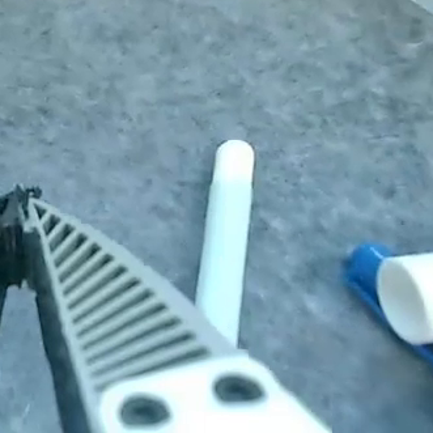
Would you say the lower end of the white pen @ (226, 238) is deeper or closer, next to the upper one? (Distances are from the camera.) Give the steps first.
Ends: lower (213, 339); upper (238, 141)
Axis, upper to lower (right, down, forward): (-0.14, 0.94, -0.31)
Result: closer
